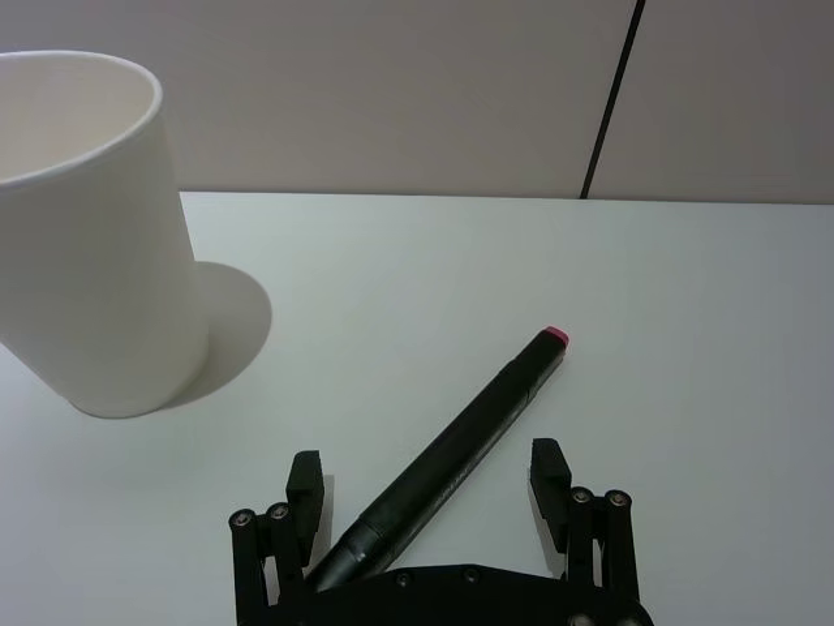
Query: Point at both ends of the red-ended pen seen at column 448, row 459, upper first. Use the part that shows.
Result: column 562, row 331 and column 322, row 599
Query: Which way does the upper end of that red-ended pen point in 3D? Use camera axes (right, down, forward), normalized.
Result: [0.64, -0.52, 0.56]
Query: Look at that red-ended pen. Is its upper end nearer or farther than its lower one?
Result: farther
